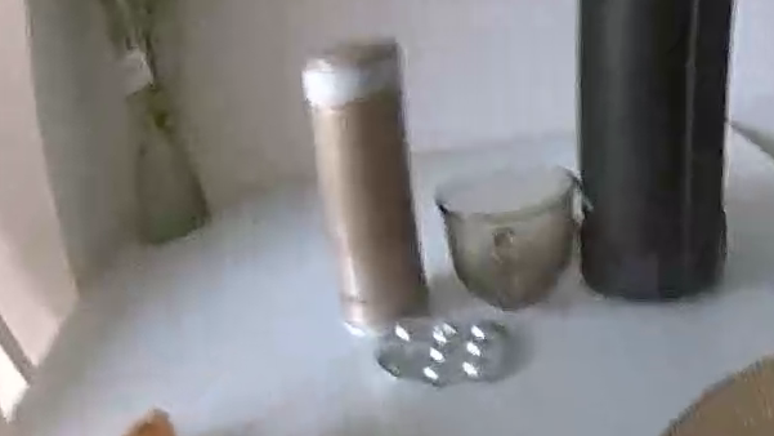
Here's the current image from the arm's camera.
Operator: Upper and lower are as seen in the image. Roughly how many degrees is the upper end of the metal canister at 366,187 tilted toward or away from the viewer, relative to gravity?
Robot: 0 deg.
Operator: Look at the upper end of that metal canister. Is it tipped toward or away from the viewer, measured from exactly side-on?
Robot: Toward the viewer.
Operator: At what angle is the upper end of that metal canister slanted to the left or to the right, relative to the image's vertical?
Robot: To the left by 8 deg.
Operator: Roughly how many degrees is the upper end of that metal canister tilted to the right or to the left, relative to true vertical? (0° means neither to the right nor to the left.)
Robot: 0 deg.
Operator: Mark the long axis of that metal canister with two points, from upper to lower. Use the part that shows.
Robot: 352,42 and 392,330
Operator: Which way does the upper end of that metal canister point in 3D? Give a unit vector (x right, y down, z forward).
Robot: (-0.18, -0.93, -0.33)
